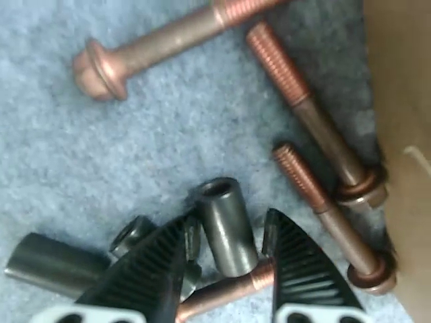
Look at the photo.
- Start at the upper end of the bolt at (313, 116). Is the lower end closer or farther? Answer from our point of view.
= farther
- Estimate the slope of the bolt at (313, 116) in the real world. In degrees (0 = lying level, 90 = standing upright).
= 2 deg
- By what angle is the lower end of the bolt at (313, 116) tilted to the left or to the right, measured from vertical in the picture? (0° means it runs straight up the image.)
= right by 35 deg
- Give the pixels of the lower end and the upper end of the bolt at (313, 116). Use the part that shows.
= (376, 207) and (252, 28)
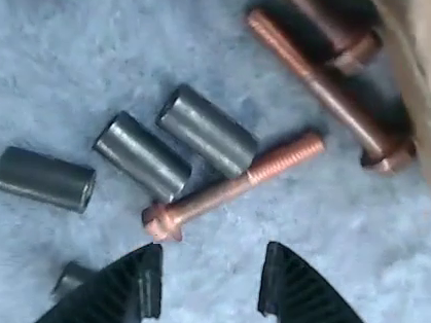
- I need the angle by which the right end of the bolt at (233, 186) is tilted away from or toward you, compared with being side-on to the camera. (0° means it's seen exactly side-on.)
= toward by 11 deg
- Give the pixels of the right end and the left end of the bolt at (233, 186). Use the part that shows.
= (322, 138) and (147, 232)
